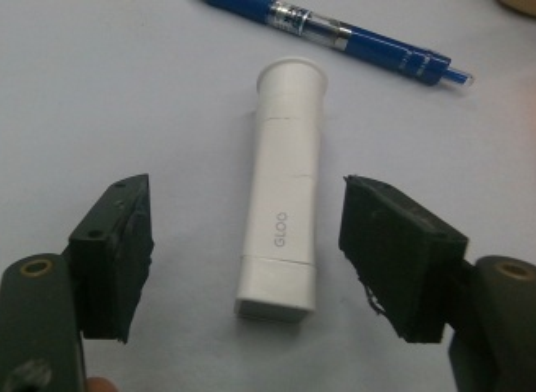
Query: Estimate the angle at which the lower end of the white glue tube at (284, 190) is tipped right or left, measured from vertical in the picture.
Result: Left by 6 degrees
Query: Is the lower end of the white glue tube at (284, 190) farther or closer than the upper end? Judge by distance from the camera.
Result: Closer
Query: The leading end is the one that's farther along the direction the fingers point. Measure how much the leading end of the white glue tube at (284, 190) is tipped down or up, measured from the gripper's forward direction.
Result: Up by 42 degrees
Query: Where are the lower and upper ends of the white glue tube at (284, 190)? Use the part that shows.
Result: (271, 320) and (297, 58)
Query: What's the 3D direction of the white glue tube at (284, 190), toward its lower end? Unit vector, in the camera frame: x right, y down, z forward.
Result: (-0.11, 0.84, -0.53)
